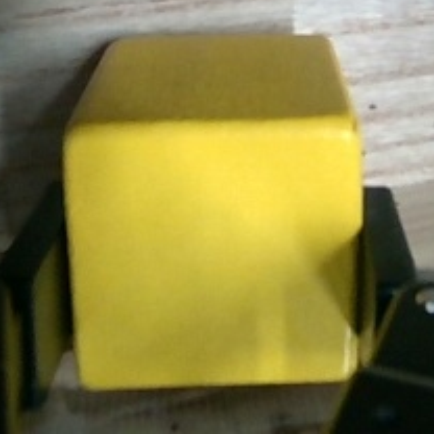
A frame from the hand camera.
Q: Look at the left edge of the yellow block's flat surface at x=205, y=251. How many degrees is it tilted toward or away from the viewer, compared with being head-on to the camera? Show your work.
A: Normal (right, down, forward): (0.00, 0.46, -0.89)
Result: 1° away from the viewer
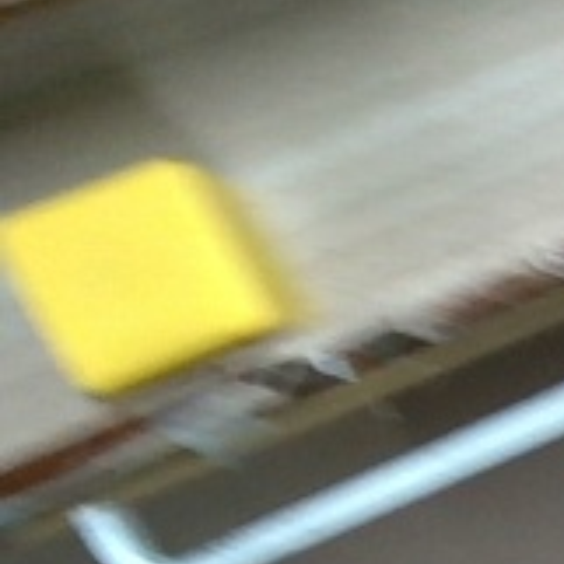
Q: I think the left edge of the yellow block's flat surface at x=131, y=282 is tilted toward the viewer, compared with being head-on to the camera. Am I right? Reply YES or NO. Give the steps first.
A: Normal (right, down, forward): (-0.30, -0.10, -0.95)
Result: NO
